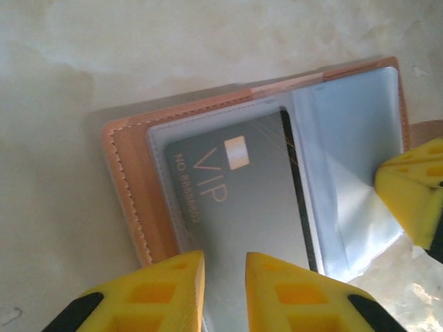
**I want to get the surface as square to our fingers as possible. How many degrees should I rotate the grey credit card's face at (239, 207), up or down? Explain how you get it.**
Normal (right, down, forward): [0.43, 0.09, -0.90]
Fingers: [0.01, -0.45, 0.90]
Result: Turn it 21° down

